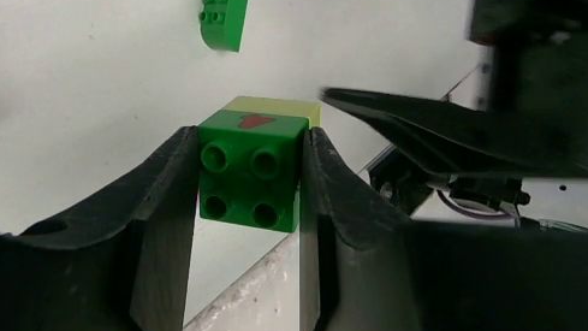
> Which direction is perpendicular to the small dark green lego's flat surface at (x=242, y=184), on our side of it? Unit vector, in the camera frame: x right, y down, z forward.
x=-0.17, y=0.37, z=-0.91
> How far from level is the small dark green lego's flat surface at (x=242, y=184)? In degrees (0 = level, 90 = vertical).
56°
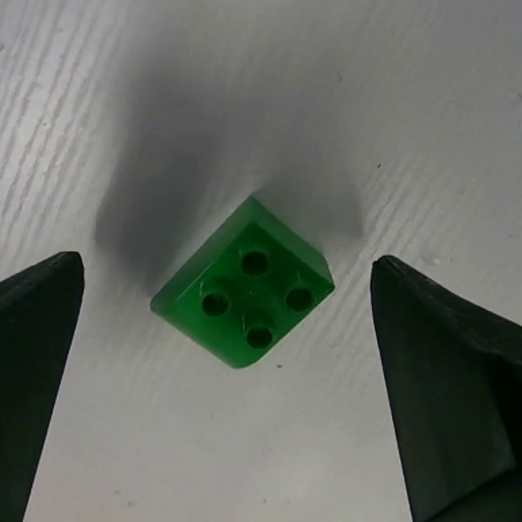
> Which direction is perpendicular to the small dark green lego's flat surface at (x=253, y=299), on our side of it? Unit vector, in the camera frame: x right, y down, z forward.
x=0.08, y=0.43, z=-0.90
